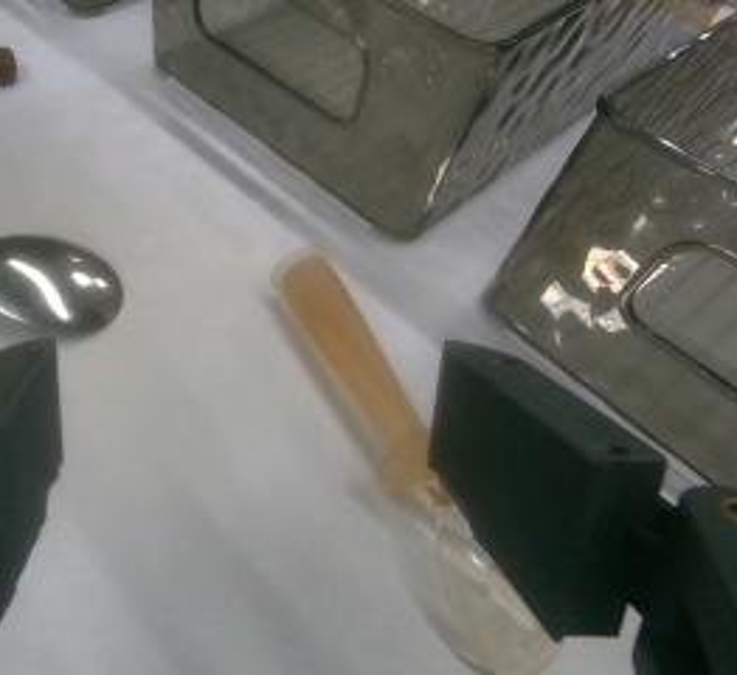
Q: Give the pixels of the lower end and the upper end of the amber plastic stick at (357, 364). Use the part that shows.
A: (424, 478) and (293, 257)
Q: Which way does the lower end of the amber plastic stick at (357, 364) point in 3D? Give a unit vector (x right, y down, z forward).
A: [0.47, 0.79, -0.39]
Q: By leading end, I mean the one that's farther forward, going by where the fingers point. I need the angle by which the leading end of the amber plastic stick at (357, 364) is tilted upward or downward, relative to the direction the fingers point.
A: Upward by 40 degrees.
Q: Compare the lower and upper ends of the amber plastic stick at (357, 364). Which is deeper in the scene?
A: The upper end.
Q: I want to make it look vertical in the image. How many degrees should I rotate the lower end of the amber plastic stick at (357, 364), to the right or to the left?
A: Turn it to the left by 31 degrees.
